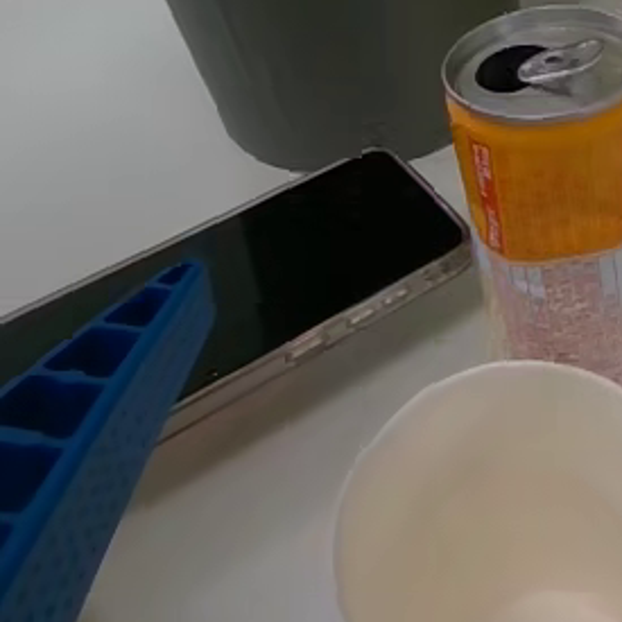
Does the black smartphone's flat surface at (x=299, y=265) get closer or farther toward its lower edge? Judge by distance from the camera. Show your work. Normal (right, down, forward): [-0.25, -0.69, -0.68]
Result: closer
